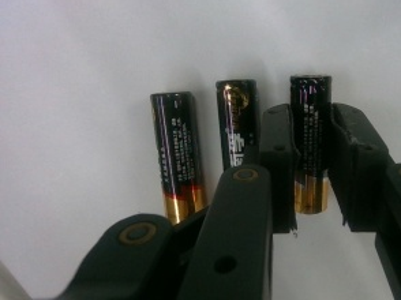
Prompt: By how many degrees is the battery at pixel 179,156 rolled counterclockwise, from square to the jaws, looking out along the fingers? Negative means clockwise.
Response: 4

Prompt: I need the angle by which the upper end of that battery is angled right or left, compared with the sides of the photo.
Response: 7 deg left.

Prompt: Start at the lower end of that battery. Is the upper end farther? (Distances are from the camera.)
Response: No.

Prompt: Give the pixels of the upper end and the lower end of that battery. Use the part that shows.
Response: 171,92 and 188,221

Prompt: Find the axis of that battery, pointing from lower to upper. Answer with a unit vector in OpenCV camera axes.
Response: (-0.11, -0.97, -0.21)

